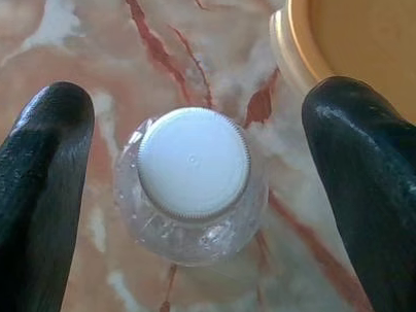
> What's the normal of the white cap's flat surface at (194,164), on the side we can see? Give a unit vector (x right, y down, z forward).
x=0.06, y=-0.16, z=-0.99
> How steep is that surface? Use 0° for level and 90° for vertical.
5 deg.
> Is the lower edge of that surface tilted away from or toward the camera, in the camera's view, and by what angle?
8 deg toward the camera.
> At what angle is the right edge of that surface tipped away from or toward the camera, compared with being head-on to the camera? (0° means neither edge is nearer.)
2 deg away from the camera.
